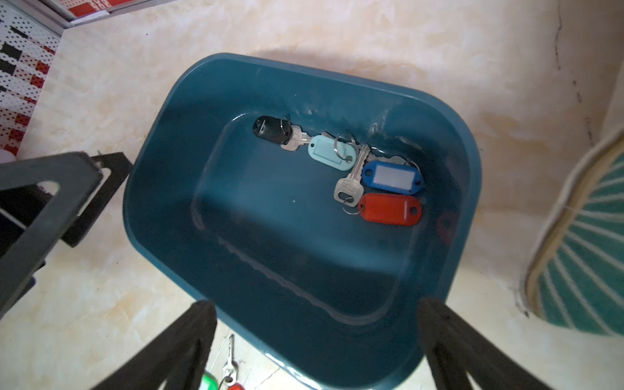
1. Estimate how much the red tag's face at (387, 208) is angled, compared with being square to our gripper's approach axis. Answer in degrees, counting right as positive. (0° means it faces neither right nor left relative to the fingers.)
-19
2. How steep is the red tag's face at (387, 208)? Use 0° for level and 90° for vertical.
3°.
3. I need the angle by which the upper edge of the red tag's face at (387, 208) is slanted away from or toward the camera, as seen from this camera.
7° away.
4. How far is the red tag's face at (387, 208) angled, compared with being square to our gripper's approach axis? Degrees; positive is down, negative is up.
-37
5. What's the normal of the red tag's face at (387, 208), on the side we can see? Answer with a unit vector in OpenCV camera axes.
x=-0.27, y=-0.17, z=-0.95
